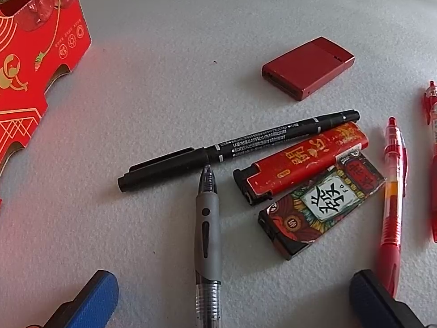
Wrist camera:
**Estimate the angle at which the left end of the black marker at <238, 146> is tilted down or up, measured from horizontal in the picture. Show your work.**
Ends: left <117, 184>; right <359, 115>
Result: down by 16 degrees

